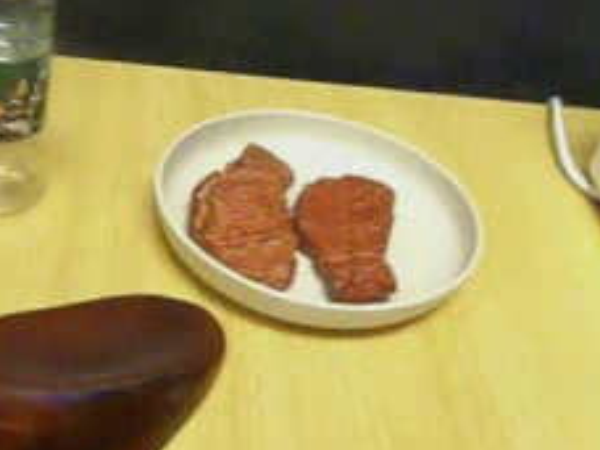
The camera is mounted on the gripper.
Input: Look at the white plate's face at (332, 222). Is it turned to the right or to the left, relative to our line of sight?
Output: right
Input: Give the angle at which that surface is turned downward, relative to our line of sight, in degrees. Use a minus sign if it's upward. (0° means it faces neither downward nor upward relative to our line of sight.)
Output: -51
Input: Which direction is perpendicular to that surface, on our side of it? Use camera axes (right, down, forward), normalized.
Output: [0.24, -0.75, -0.61]
